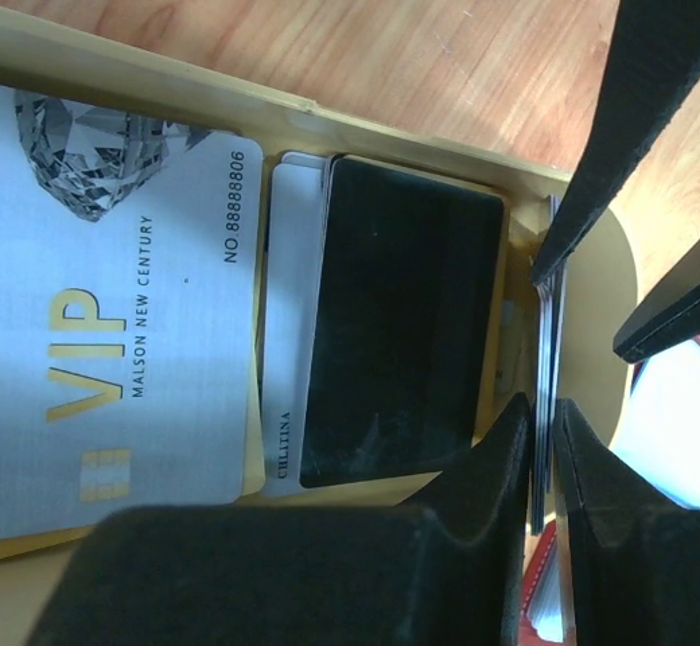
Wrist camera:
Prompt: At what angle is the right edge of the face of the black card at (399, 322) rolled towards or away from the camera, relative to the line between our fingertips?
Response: 42° away from the camera.

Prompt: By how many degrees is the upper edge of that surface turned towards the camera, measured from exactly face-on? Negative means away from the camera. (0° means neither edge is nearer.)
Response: 10

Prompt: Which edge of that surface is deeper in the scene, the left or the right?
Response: The right edge.

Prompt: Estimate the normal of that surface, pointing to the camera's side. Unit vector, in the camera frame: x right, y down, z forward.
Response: x=0.40, y=0.15, z=-0.91

